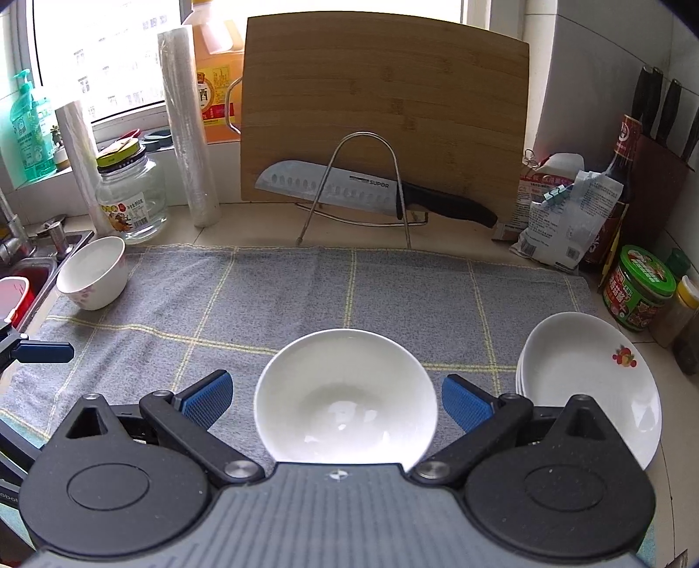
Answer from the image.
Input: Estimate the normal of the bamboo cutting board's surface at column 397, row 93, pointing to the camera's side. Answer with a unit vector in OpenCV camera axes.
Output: [-0.06, 0.41, -0.91]
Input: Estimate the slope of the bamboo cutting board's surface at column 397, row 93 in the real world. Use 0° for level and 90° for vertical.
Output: 71°.
